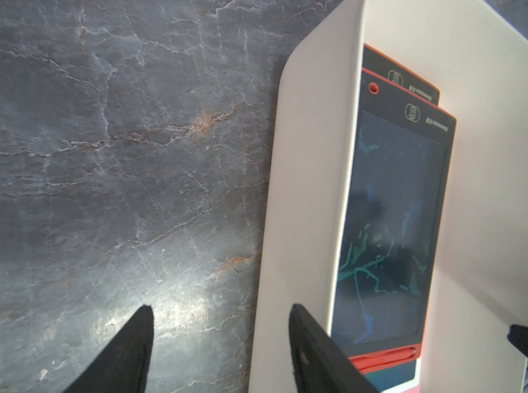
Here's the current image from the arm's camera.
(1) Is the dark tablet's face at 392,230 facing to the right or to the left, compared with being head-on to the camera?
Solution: To the right
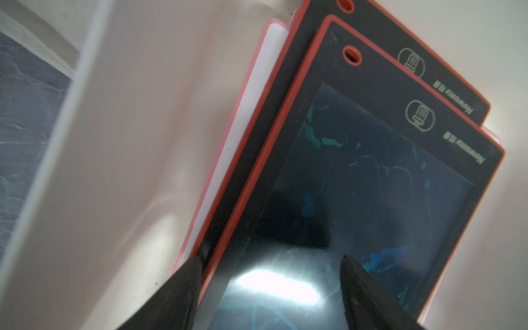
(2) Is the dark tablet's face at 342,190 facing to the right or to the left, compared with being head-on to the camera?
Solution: To the right
